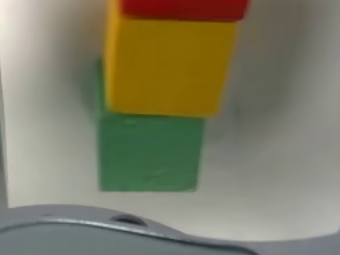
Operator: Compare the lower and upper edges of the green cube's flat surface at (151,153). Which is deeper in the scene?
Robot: lower
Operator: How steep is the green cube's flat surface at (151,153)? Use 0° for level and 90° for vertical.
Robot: 3 deg
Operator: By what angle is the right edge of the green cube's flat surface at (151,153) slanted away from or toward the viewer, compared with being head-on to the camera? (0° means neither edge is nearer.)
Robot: 8 deg away
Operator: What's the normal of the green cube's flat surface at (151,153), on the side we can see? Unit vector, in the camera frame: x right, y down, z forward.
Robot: x=0.14, y=0.61, z=-0.78
